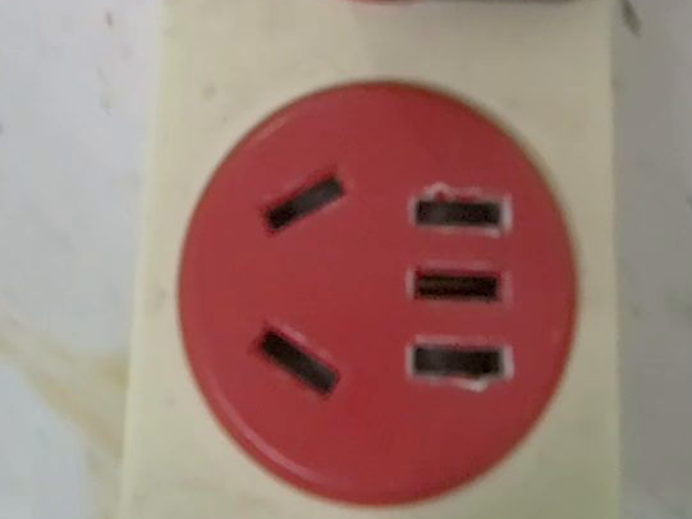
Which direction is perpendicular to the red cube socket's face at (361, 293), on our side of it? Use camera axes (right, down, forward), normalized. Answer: (-0.02, -0.13, -0.99)
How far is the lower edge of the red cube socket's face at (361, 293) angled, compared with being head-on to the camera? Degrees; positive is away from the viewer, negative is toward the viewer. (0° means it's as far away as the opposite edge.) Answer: -6
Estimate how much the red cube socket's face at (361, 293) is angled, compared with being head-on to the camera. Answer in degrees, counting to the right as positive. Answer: 0
